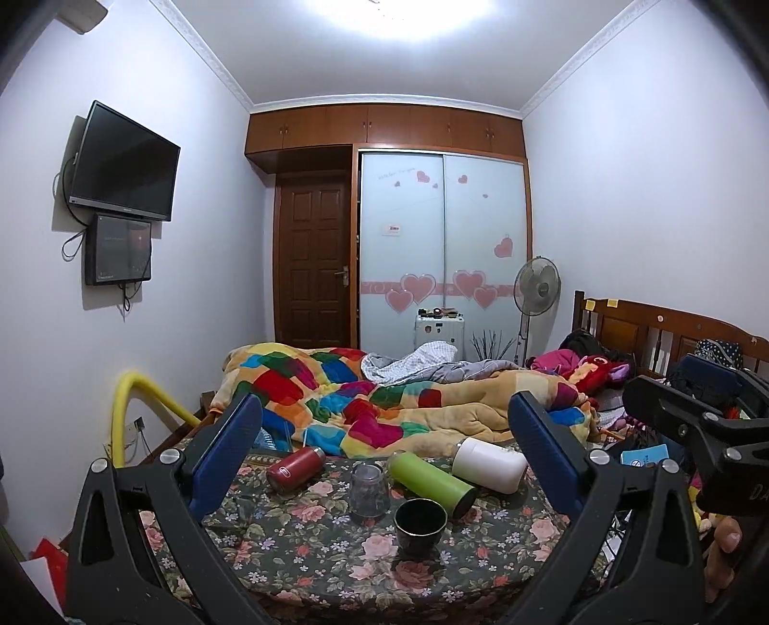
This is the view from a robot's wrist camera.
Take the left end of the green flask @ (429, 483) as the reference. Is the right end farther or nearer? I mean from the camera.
nearer

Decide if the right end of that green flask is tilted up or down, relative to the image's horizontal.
down

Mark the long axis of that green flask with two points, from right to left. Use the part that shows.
(471, 506) and (388, 458)

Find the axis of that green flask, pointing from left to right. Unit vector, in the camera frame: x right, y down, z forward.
(0.64, 0.09, -0.76)

